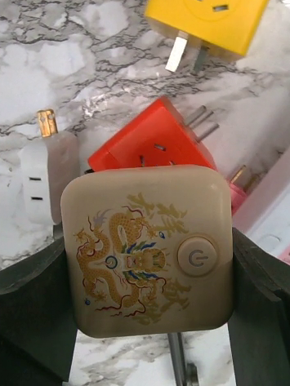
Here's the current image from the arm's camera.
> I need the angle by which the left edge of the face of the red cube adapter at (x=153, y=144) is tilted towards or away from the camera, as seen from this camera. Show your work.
Normal (right, down, forward): x=-0.12, y=0.32, z=-0.94
Result: 5° away
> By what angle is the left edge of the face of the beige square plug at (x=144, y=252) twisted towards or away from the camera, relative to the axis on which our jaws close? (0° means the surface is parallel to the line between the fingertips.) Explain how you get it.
Normal (right, down, forward): x=-0.05, y=0.08, z=-1.00
Line between the fingertips: x=1.00, y=0.00, z=-0.09
Result: 2° towards
